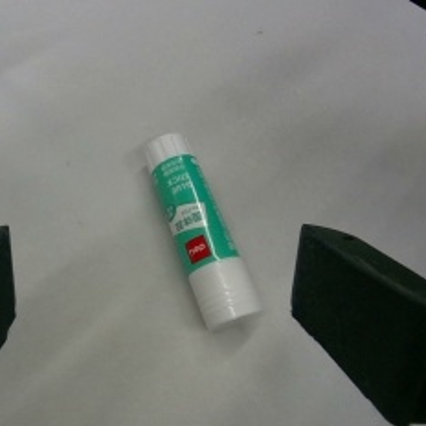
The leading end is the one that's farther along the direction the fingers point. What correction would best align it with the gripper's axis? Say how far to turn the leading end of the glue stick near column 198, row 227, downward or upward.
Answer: turn it 47° down
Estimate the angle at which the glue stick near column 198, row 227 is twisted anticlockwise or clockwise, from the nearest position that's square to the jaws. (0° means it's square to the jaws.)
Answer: 22° anticlockwise
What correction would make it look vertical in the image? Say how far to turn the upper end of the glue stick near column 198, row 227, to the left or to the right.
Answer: turn it 23° right
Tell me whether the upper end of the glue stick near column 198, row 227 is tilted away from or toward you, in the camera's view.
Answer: away
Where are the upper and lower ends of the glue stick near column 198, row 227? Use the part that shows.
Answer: column 159, row 136 and column 237, row 322
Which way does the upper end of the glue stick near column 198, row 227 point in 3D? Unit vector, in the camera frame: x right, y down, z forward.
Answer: (-0.37, -0.86, 0.36)
